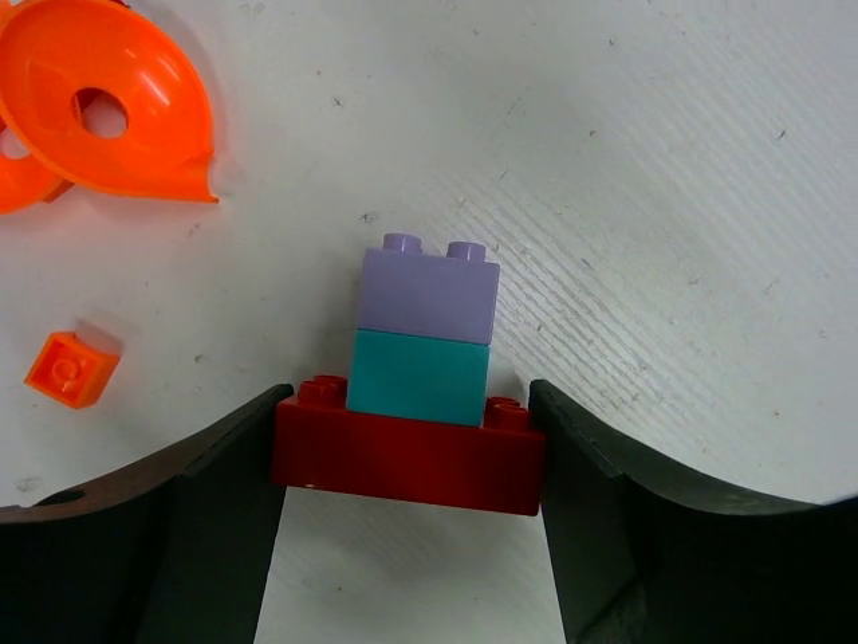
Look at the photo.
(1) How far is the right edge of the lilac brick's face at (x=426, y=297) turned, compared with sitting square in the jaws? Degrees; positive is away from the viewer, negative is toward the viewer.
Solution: 2
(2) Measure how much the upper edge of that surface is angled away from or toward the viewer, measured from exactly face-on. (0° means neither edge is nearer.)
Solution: 6° away from the viewer
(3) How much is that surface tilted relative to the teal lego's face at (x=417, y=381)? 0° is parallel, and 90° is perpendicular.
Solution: 1°
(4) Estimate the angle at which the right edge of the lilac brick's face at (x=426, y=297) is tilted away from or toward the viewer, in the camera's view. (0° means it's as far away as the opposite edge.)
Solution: 1° away from the viewer
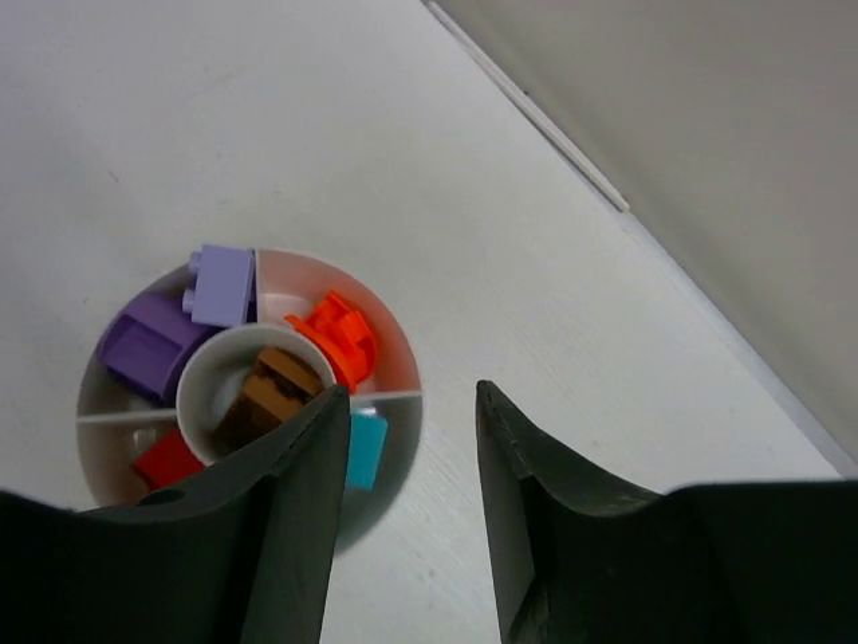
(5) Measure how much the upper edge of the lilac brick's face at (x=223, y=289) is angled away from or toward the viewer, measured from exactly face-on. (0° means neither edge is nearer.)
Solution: 7° away from the viewer
